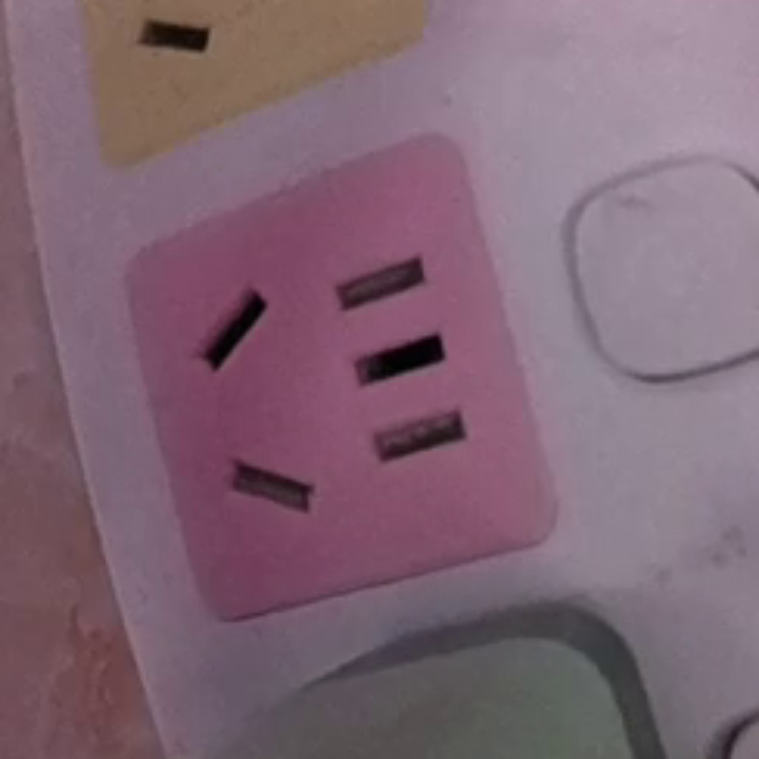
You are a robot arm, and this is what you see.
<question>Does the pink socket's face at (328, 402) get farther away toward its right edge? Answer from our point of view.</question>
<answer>Nope.</answer>
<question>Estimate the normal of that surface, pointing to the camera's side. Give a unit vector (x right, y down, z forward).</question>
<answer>(-0.38, 0.00, -0.92)</answer>
